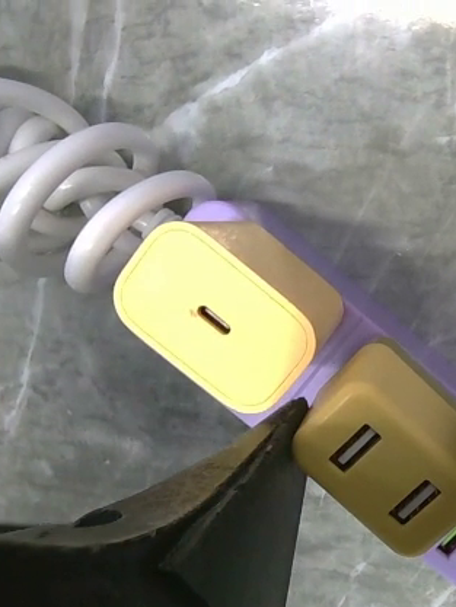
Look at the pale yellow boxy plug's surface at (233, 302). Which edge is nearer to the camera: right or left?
The right edge.
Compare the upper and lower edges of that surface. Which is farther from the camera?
The lower edge.
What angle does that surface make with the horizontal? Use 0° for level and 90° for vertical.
13 degrees.
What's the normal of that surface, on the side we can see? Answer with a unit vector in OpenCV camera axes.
[-0.36, 0.17, -0.92]
